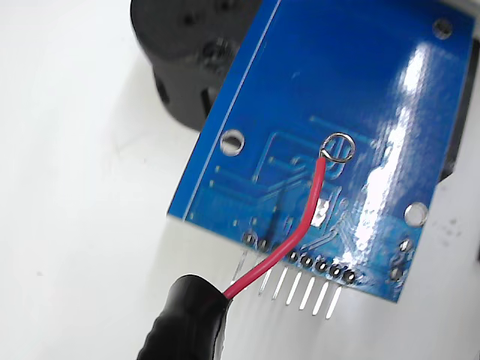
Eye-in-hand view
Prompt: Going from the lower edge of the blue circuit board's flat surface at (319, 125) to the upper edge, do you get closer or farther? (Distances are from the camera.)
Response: farther

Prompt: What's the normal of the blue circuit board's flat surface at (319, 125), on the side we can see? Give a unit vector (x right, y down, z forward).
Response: (0.01, -0.24, -0.97)

